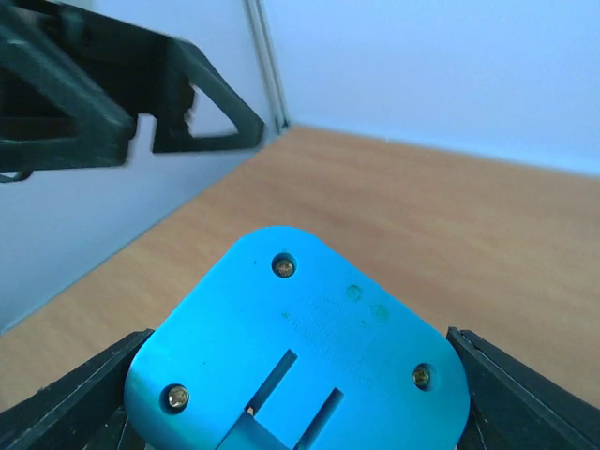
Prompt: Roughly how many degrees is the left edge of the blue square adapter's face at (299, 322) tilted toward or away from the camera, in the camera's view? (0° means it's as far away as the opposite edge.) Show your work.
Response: Normal (right, down, forward): x=0.07, y=-0.43, z=-0.90
Result: Toward the camera by 4°

